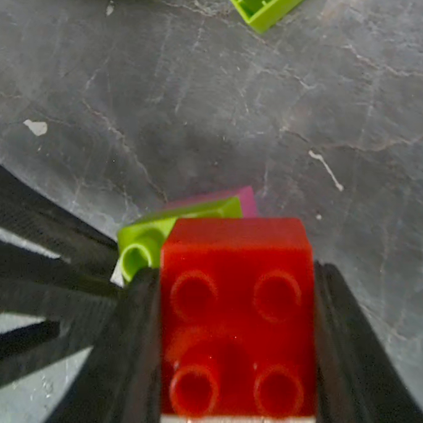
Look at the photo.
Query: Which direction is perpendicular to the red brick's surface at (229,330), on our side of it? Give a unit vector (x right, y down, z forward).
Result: [-0.11, 0.11, -0.99]
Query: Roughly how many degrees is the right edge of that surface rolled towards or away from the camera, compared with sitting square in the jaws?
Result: 3 degrees towards.
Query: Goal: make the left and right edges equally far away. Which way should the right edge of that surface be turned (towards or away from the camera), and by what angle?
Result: Turn it 4 degrees away from the camera.
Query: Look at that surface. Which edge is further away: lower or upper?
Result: Lower.
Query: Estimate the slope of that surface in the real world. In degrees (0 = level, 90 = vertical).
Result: 12 degrees.
